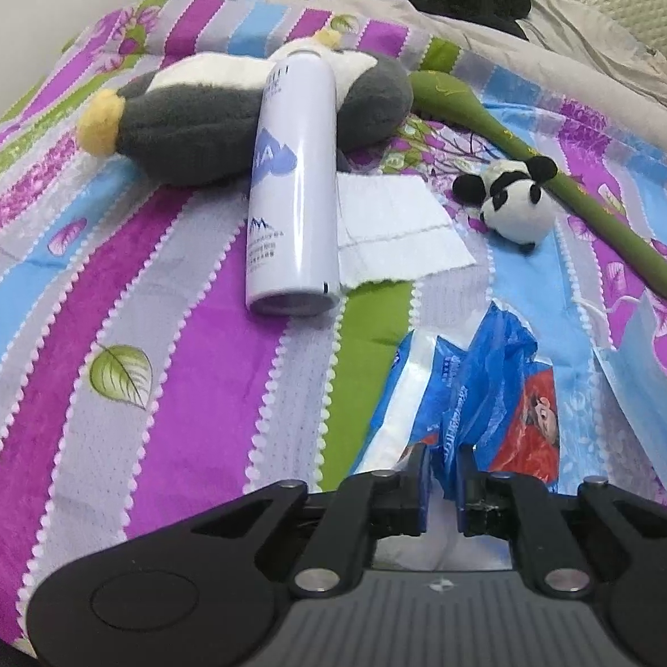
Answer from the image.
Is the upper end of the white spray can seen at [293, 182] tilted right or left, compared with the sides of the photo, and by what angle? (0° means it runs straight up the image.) 2 degrees right
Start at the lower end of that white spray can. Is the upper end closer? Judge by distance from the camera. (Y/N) N
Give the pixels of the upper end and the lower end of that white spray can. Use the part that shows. [302, 50] and [294, 317]
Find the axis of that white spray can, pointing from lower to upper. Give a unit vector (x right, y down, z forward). (-0.08, -0.97, 0.23)
